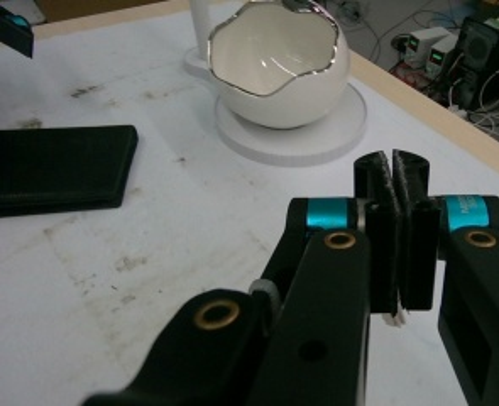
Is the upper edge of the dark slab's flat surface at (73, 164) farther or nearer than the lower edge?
farther
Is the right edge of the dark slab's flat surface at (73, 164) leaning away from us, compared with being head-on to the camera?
no
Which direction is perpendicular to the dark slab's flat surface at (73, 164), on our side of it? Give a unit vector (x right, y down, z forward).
(-0.09, -0.64, -0.76)
